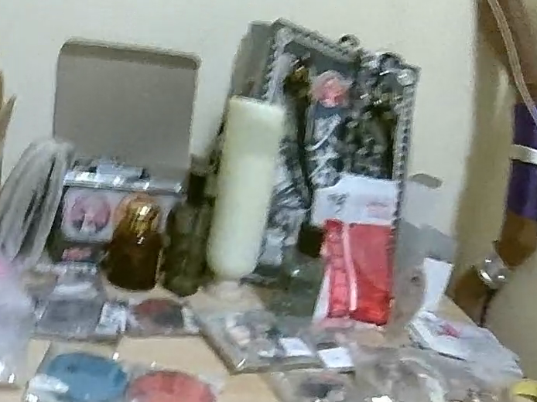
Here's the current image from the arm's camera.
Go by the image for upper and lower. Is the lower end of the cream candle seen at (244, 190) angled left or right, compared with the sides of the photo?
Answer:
left
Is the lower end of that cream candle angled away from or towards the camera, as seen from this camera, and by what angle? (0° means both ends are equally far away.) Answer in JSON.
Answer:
{"direction": "away", "degrees": 11}
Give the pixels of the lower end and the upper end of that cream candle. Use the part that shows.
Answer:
(227, 281) and (258, 100)
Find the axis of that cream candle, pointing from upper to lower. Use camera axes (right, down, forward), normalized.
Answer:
(-0.21, 0.96, 0.20)
